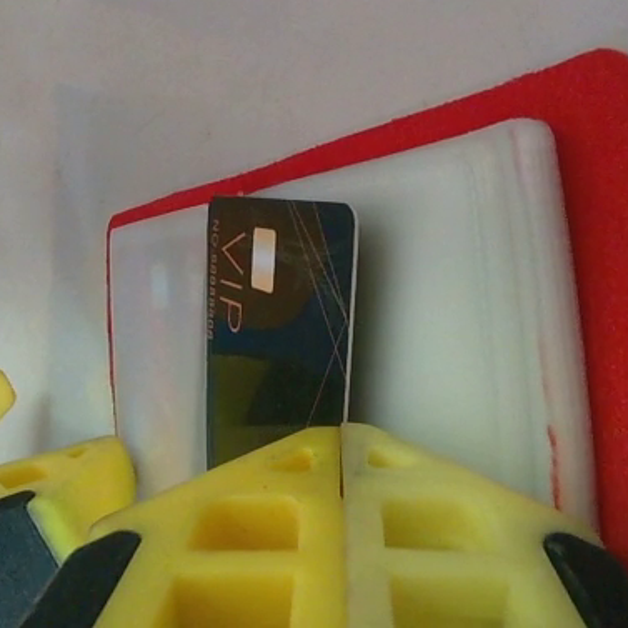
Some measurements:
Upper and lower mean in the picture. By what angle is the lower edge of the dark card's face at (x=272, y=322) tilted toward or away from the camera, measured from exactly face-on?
away from the camera by 9 degrees
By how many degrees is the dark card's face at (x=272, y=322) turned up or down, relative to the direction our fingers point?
up by 26 degrees
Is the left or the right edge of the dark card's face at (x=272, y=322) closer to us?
the right edge
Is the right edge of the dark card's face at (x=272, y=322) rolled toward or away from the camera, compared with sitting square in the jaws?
toward the camera
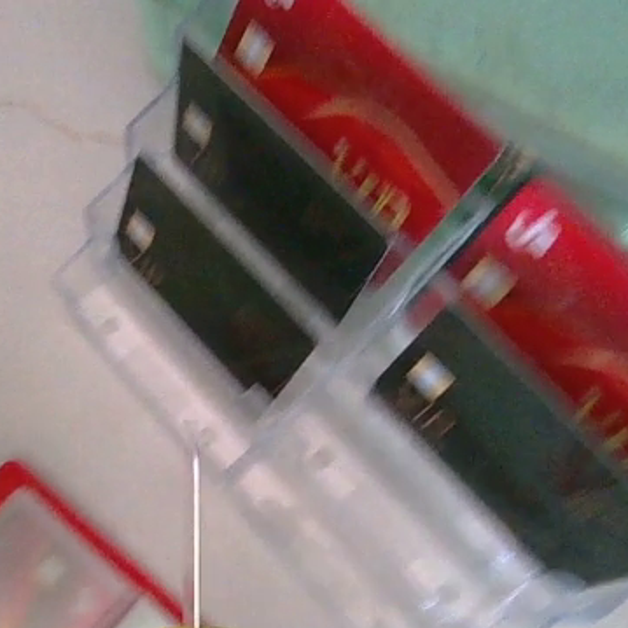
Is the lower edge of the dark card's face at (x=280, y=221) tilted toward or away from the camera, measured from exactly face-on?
away from the camera
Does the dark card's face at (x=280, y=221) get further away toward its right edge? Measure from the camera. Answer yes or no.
no
